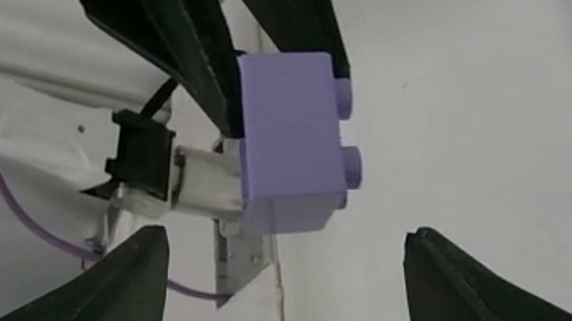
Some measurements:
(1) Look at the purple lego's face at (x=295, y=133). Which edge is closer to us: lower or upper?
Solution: lower
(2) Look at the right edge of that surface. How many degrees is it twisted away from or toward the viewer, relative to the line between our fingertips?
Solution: 6° away
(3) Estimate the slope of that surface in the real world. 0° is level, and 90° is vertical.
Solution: 66°
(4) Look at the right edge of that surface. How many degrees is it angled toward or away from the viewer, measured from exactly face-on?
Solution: 6° away
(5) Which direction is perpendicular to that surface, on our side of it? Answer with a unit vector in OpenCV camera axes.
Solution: x=0.08, y=-0.30, z=-0.95
